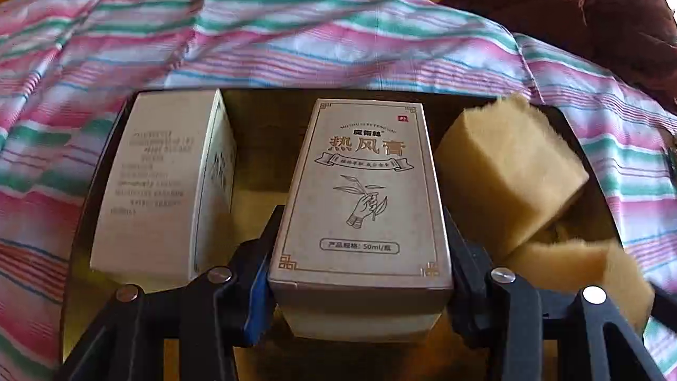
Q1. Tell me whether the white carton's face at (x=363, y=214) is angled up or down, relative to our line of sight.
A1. up

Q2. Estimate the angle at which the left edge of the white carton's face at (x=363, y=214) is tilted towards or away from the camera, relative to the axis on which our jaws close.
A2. 0 deg

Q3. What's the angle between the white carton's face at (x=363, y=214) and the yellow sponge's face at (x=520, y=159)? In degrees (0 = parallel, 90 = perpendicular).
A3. 19 deg

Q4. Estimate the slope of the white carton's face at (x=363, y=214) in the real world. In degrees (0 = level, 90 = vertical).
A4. 16 deg

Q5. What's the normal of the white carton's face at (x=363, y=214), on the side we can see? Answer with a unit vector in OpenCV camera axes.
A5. x=-0.04, y=-0.64, z=-0.76

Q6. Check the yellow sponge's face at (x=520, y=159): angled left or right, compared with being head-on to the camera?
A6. right

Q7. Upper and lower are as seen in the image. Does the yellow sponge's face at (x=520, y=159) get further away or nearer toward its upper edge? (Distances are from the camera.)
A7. further away

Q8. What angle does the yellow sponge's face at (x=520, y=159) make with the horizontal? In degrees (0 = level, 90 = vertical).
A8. 7 deg

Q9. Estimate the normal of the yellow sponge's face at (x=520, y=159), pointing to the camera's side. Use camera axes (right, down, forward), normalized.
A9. x=0.22, y=-0.45, z=-0.86

